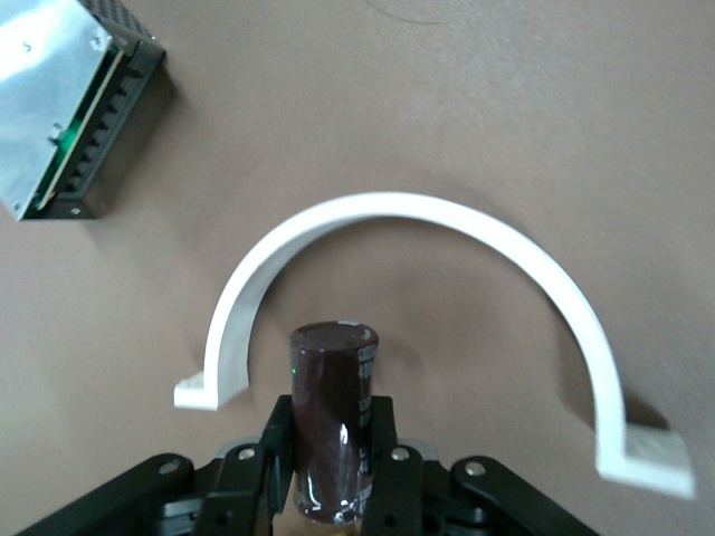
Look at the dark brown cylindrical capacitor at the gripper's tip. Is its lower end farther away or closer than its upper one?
Farther away.
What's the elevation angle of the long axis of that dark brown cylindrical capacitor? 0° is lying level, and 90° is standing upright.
2 degrees.
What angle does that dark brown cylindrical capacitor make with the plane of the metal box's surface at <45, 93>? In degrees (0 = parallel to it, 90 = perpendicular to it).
2 degrees.
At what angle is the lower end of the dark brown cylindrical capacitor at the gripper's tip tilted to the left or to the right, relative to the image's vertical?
To the right by 1 degree.
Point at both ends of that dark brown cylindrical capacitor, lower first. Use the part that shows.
<334, 523> and <331, 322>
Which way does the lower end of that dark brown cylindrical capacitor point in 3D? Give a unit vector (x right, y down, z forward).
[0.01, 0.99, 0.10]
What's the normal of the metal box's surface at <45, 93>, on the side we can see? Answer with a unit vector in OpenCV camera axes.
[-0.35, 0.14, -0.93]
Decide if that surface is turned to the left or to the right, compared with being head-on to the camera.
To the left.
